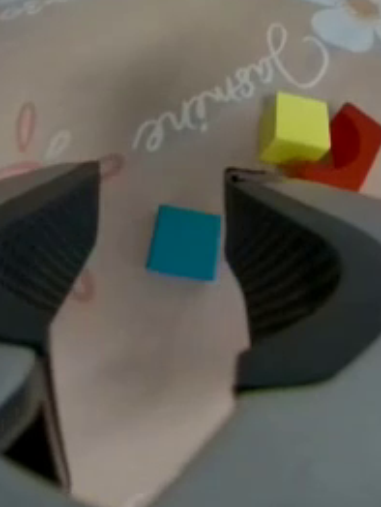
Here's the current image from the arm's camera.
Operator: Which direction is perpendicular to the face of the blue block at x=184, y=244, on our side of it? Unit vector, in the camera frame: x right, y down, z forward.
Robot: [0.10, -0.15, -0.98]
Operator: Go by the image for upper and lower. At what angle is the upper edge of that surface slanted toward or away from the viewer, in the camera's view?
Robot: 10 deg away from the viewer
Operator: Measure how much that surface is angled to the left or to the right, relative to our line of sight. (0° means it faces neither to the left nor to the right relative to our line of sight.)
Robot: 5 deg to the right
